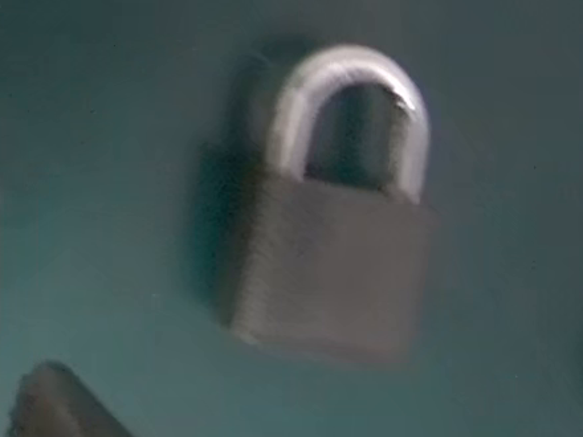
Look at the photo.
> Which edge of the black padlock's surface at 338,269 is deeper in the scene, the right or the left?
The right edge
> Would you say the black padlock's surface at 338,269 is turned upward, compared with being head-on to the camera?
No
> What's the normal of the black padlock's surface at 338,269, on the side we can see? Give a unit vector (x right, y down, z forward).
[0.55, 0.28, -0.79]
